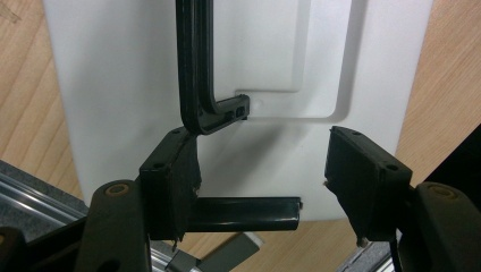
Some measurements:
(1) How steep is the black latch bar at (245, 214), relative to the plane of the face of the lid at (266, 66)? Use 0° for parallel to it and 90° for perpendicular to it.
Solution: 0°
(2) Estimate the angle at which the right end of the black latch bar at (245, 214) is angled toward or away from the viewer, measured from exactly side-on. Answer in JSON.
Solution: {"direction": "away", "degrees": 2}
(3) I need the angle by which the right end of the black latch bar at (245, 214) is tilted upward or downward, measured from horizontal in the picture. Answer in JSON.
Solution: {"direction": "up", "degrees": 1}
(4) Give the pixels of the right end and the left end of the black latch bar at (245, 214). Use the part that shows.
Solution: (301, 214) and (189, 215)
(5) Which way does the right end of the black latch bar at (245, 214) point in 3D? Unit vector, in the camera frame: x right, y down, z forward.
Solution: [1.00, 0.00, 0.02]
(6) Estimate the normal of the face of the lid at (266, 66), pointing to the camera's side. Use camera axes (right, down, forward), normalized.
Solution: [0.03, 0.29, -0.96]
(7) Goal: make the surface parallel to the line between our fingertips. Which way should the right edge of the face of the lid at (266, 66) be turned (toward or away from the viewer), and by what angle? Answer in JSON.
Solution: {"turn": "toward", "degrees": 2}
